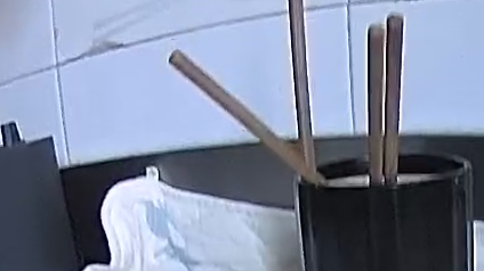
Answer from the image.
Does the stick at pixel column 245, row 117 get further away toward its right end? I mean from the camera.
yes
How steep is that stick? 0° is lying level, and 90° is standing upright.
46°
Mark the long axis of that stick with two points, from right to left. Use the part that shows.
column 319, row 183 and column 170, row 53
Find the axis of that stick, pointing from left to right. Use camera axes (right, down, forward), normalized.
(0.68, 0.60, 0.42)
